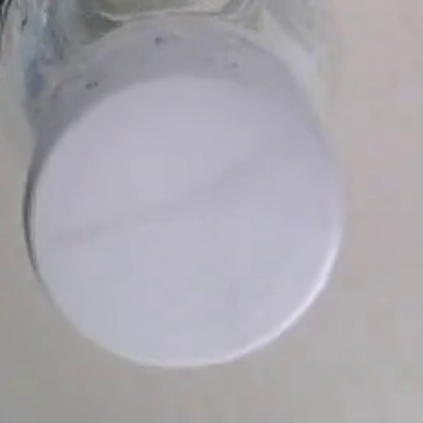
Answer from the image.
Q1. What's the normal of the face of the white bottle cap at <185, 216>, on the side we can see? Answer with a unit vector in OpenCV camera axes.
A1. (0.06, 0.26, -0.96)

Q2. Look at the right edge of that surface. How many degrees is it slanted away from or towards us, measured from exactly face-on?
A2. away by 2 degrees

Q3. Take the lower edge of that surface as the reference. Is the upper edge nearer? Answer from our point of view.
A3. yes

